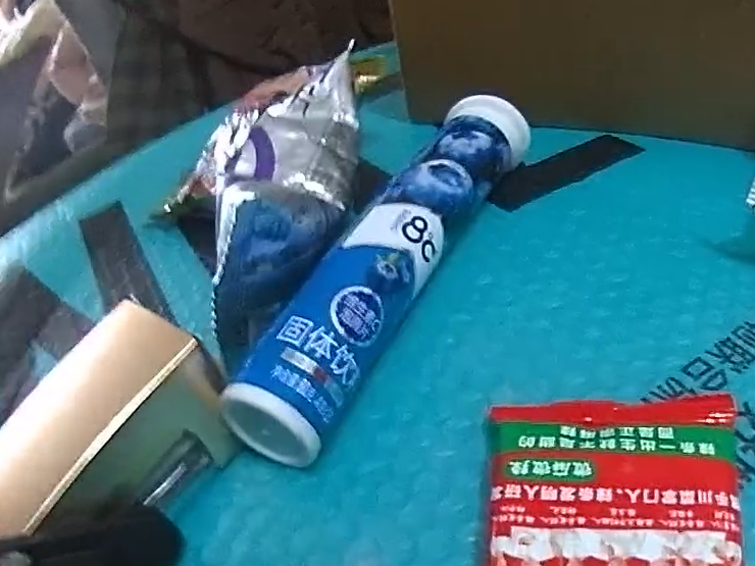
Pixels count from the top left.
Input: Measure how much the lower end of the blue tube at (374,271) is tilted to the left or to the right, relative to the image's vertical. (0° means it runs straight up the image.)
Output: 37° left.
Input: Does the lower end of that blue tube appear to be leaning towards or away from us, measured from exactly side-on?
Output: Towards.
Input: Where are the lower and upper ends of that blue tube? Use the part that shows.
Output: (253,451) and (514,106)
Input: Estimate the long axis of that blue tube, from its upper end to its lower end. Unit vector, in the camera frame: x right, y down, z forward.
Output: (-0.47, 0.64, -0.61)
